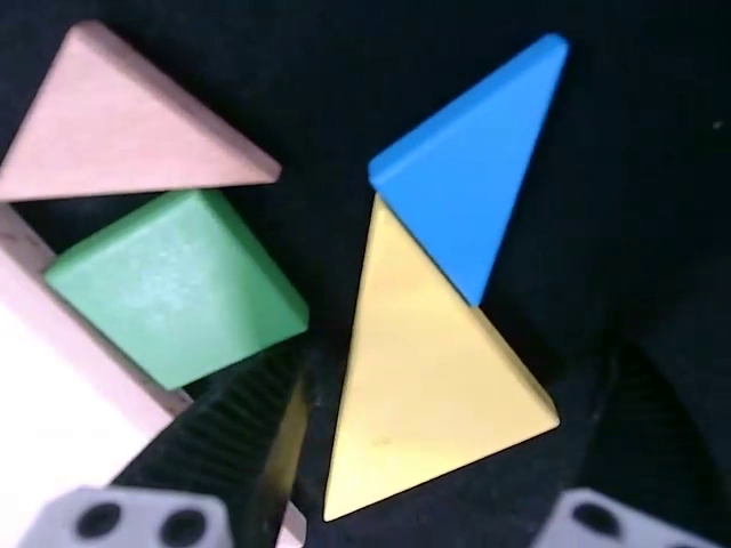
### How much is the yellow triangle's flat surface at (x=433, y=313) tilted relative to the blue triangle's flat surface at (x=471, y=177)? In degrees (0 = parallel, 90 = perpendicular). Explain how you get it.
Normal (right, down, forward): x=0.00, y=0.59, z=-0.81
Other normal: x=0.04, y=0.60, z=-0.80
Result: 2 degrees.

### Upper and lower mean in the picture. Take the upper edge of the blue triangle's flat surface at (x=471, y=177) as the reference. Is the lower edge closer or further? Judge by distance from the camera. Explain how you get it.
Normal (right, down, forward): x=0.04, y=0.60, z=-0.80
Result: Further.

